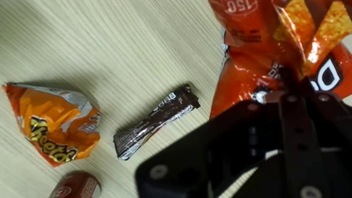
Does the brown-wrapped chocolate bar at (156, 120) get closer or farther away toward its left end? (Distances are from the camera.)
farther away

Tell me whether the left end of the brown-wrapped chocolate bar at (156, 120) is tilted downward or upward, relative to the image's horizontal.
downward

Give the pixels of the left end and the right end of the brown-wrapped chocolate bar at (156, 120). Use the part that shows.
(114, 153) and (193, 91)

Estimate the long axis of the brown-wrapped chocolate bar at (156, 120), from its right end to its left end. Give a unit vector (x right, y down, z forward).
x=-0.77, y=0.61, z=0.16

